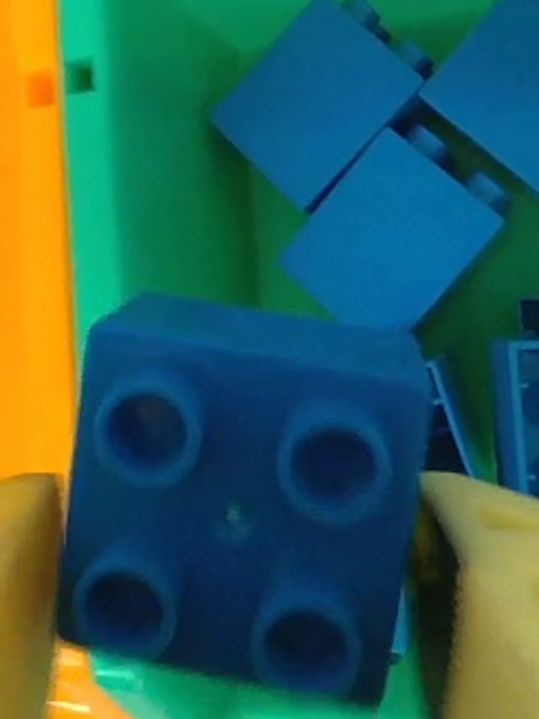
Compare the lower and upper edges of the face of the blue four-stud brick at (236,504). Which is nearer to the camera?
The upper edge

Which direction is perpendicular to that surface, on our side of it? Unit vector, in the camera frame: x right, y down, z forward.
(-0.08, 0.23, -0.97)

